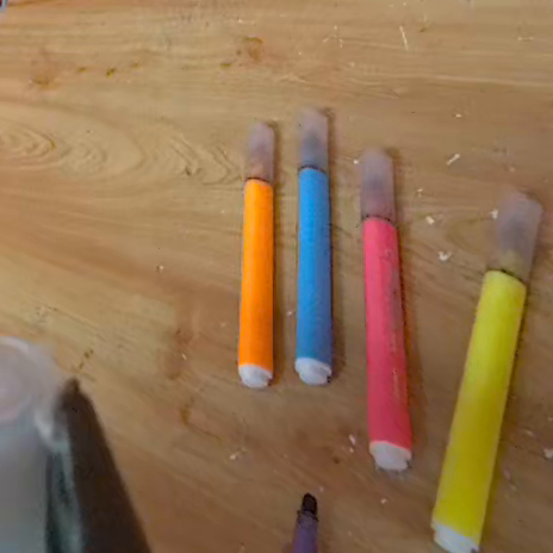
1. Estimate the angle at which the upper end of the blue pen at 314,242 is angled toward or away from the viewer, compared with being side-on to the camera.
31 degrees away
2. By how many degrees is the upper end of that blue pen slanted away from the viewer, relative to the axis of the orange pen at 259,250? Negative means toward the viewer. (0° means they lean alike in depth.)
-1
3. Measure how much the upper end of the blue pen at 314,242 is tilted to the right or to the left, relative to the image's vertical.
0 degrees
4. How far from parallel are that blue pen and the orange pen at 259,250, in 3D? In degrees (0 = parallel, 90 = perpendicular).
2 degrees
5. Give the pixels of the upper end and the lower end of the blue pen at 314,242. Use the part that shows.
313,111 and 315,384
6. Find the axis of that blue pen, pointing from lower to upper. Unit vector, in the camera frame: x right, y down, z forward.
(0.07, -0.88, 0.47)
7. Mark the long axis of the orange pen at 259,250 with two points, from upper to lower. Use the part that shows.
261,123 and 256,388
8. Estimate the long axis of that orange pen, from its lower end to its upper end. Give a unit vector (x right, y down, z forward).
(0.05, -0.87, 0.49)
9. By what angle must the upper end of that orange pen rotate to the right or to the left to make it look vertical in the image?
turn it 1 degree left
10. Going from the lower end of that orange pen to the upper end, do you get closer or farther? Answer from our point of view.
farther
